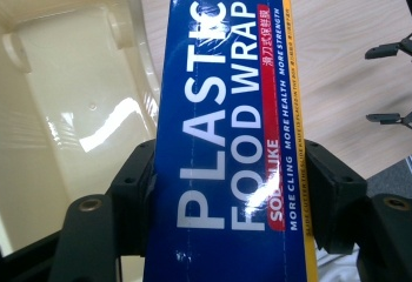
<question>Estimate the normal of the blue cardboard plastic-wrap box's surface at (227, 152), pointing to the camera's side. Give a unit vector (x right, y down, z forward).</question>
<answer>[0.02, -0.32, -0.95]</answer>
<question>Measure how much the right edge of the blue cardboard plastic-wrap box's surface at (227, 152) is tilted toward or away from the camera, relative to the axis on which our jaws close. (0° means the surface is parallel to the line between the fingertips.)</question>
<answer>0 deg</answer>
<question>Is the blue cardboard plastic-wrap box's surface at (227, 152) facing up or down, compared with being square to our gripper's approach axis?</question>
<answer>Up</answer>
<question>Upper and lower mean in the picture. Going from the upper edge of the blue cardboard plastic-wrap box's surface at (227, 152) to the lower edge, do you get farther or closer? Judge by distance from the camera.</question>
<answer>Closer</answer>
